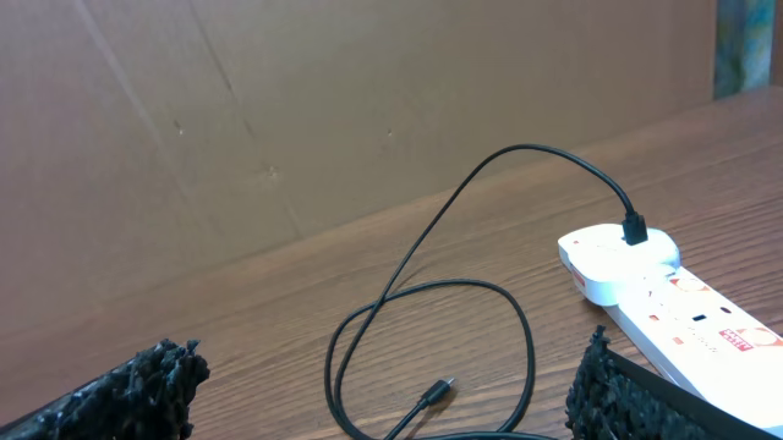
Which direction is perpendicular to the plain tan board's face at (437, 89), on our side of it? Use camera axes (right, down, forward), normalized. [0.03, 0.42, -0.91]
